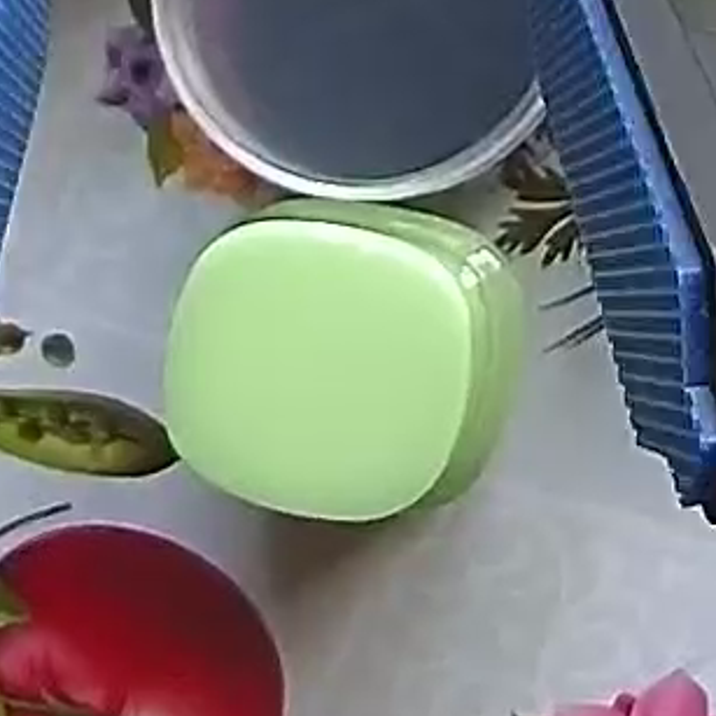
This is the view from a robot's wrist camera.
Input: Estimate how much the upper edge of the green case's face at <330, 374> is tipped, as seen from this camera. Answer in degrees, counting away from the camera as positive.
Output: -6
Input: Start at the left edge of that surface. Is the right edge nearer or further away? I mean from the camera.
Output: Nearer
